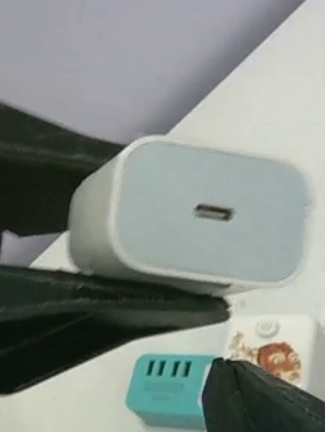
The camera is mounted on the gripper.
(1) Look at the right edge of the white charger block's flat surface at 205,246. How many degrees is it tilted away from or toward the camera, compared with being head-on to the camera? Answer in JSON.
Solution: {"direction": "away", "degrees": 23}
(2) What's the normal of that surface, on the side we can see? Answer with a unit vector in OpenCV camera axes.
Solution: x=0.33, y=-0.10, z=-0.94
